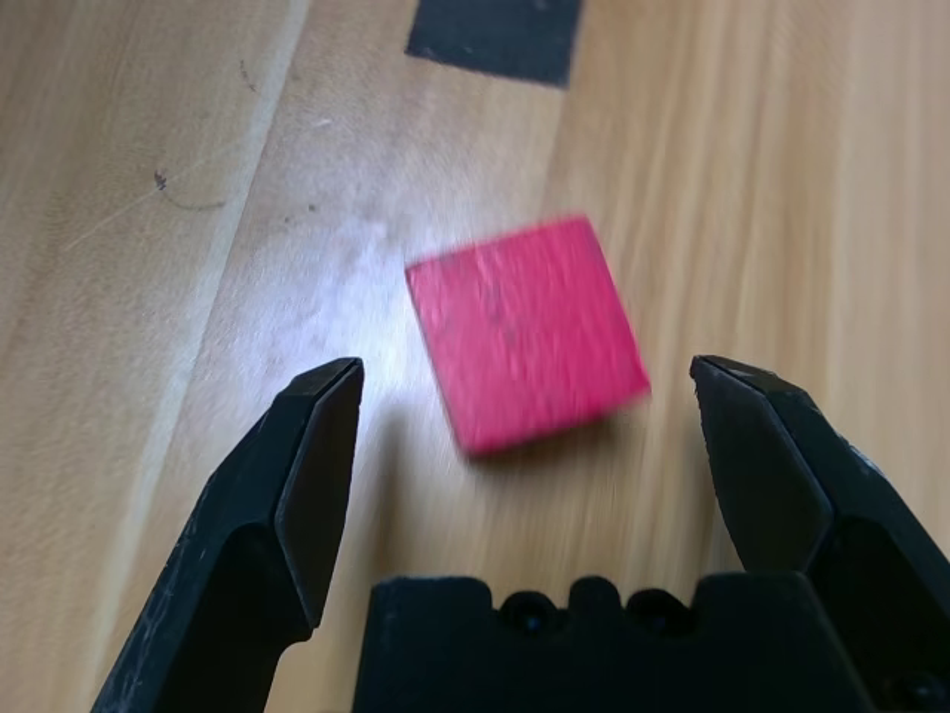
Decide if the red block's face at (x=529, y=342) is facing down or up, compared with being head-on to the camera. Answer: up
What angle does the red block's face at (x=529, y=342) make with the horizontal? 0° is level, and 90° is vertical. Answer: 2°
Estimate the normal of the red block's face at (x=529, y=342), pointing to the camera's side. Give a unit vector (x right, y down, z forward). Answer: [0.04, -0.22, -0.98]
